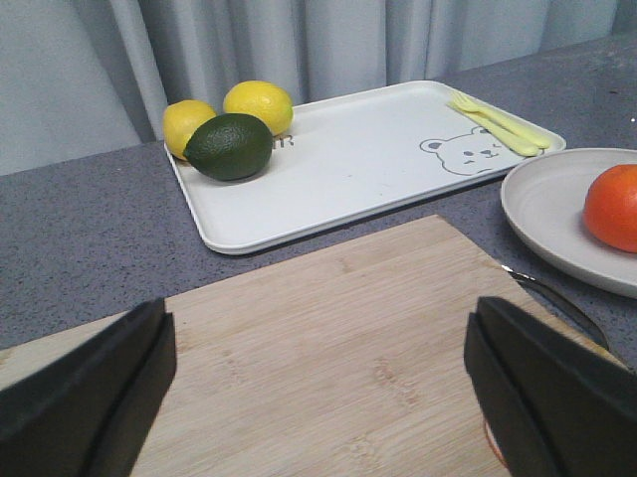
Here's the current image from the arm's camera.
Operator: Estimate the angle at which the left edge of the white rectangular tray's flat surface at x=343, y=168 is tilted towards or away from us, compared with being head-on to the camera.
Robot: away from us by 5 deg
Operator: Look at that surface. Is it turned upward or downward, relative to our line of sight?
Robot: upward
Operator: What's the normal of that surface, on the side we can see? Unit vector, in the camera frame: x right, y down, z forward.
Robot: x=-0.06, y=-0.81, z=-0.58
